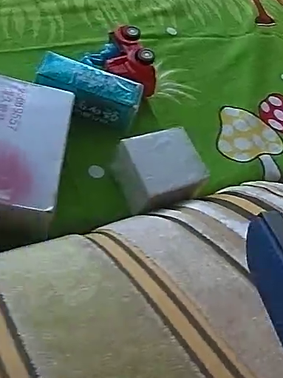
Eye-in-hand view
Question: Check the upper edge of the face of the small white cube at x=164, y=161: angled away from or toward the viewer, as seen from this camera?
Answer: away from the viewer

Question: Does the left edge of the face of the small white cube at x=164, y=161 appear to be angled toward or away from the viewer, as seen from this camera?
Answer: toward the viewer

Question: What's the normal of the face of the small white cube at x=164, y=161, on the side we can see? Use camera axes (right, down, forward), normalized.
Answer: [0.29, -0.46, -0.84]

